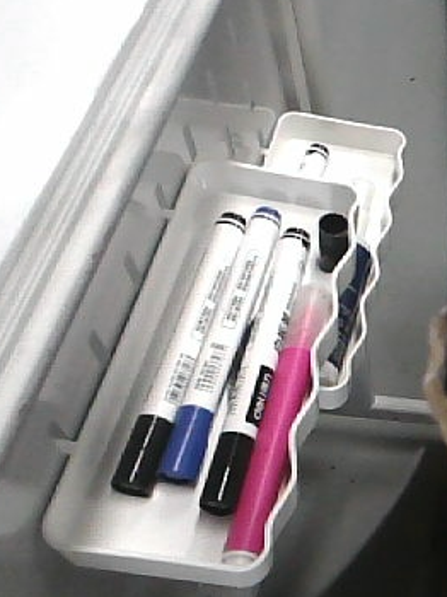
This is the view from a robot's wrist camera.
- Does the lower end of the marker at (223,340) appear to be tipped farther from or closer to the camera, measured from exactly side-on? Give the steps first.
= Ends: lower (173,481); upper (269,207)
Axis, upper to lower (right, down, forward): [-0.27, 0.82, -0.50]
Result: closer to the camera
